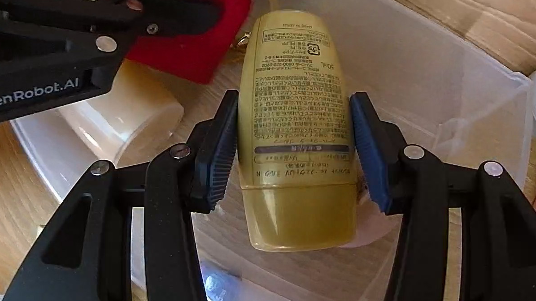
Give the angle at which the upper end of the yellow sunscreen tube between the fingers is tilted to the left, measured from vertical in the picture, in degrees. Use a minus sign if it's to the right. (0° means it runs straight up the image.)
5
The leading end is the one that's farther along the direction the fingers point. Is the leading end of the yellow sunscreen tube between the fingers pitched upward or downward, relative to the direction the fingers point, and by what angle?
40° up
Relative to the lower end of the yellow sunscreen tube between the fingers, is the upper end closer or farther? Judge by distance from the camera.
farther
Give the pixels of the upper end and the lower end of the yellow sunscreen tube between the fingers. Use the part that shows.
(284, 10) and (306, 250)
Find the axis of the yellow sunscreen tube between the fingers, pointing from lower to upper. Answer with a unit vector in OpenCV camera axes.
[-0.05, -0.98, 0.19]
